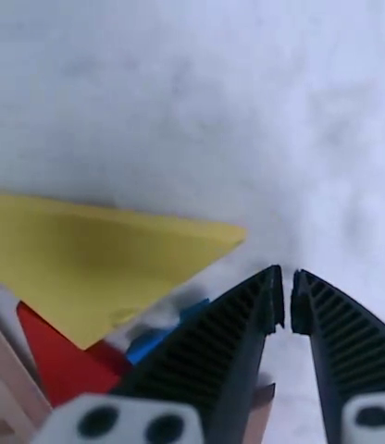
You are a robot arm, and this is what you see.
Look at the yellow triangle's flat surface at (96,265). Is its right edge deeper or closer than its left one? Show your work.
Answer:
Normal (right, down, forward): [-0.25, 0.38, -0.89]
Result: Closer.
